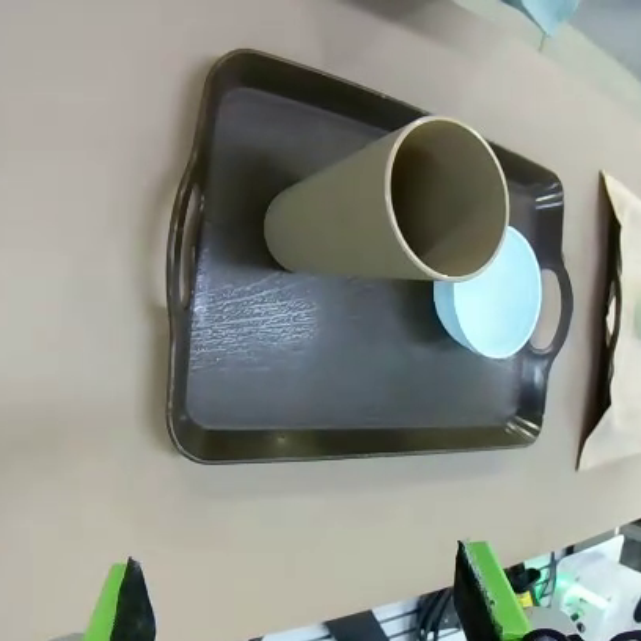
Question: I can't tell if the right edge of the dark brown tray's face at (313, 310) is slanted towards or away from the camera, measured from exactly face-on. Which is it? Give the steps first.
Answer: Normal (right, down, forward): [0.53, 0.03, -0.85]
Result: away

